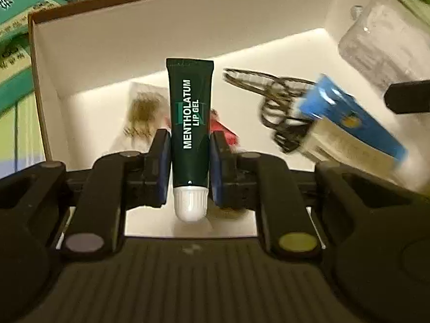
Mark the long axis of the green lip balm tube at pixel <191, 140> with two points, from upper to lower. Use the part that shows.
<189, 58> and <193, 222>

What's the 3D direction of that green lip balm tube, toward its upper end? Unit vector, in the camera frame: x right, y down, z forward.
(-0.02, -0.98, -0.18)

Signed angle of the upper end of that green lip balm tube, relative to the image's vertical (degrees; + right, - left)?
-1

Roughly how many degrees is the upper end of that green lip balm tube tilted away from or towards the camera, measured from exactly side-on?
Towards the camera by 7°

